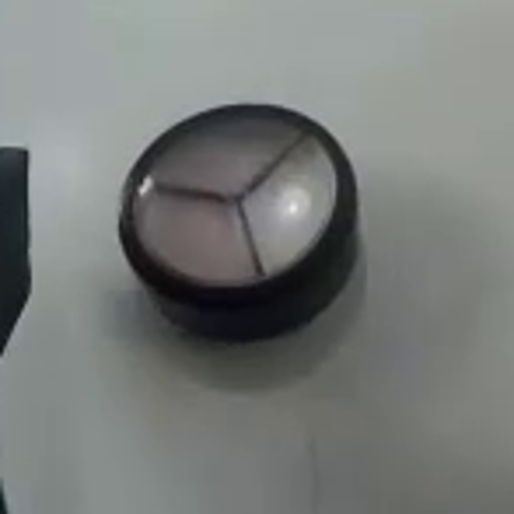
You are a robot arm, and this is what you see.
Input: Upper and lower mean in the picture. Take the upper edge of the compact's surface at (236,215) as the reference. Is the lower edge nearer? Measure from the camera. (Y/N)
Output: Y
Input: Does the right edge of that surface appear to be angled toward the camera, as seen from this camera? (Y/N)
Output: Y
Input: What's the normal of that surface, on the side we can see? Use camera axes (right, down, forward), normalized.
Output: x=-0.21, y=-0.30, z=-0.93
